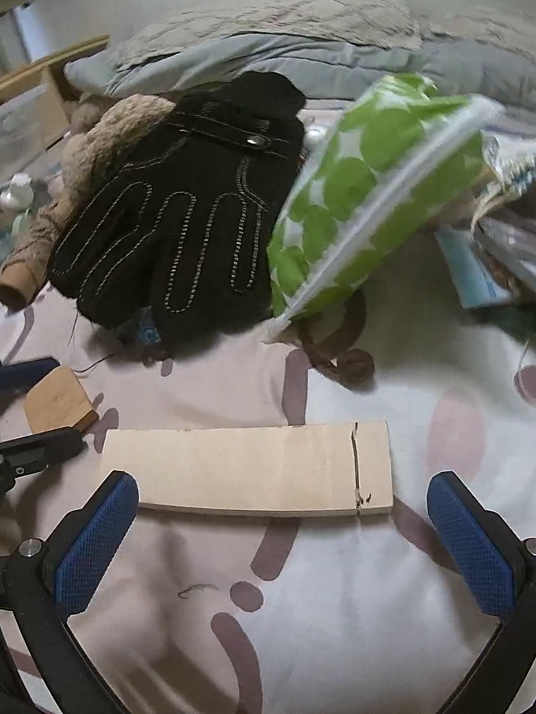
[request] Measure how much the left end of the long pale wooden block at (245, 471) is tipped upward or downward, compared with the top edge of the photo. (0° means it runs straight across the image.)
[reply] Up by 1 deg
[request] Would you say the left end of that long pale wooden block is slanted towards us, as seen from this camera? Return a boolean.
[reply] False
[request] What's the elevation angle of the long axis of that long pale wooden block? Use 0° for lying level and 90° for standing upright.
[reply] 3 deg
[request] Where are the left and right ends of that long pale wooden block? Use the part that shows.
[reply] (100, 461) and (392, 469)
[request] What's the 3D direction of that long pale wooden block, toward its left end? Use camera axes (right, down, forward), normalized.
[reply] [-0.97, 0.07, 0.24]
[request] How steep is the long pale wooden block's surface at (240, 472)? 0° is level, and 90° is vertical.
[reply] 5 deg
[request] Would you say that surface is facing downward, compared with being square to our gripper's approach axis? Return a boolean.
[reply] False
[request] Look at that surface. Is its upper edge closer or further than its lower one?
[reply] Further
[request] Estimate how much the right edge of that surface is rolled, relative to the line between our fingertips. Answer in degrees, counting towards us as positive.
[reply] 12
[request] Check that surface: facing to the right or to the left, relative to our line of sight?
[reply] Left
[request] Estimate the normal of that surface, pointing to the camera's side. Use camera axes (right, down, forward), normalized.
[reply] [-0.24, -0.52, -0.82]
